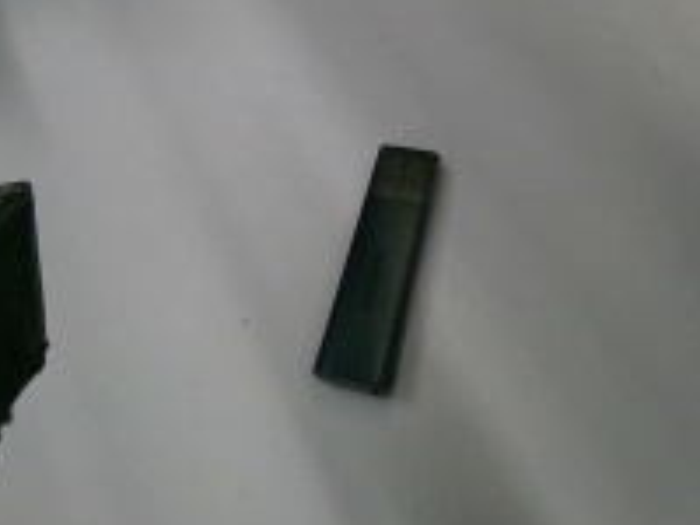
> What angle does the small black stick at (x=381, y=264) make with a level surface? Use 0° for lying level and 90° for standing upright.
1 degree
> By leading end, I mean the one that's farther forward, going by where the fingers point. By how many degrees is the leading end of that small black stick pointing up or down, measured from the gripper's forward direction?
42 degrees up
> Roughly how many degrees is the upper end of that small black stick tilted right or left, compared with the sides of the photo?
15 degrees right
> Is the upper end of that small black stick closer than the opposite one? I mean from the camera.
No
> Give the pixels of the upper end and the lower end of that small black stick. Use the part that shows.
(x=412, y=146) and (x=349, y=386)
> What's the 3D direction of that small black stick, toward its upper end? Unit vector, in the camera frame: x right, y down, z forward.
x=0.26, y=-0.90, z=0.36
